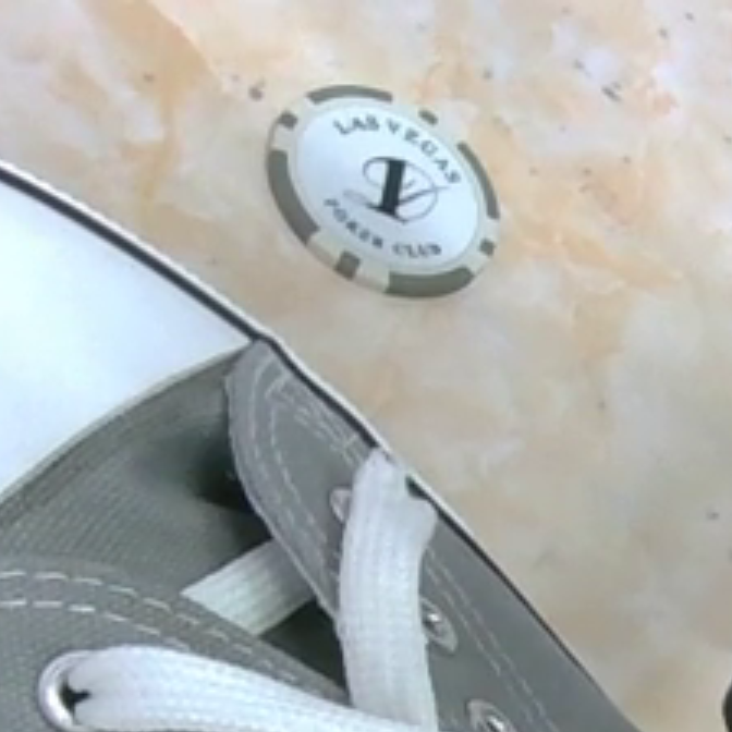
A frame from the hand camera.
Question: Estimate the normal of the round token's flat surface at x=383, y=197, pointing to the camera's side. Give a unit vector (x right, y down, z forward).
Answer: (0.29, -0.52, -0.81)

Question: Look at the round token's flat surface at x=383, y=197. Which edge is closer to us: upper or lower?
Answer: lower

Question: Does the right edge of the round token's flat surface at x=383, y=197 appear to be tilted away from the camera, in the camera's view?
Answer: yes

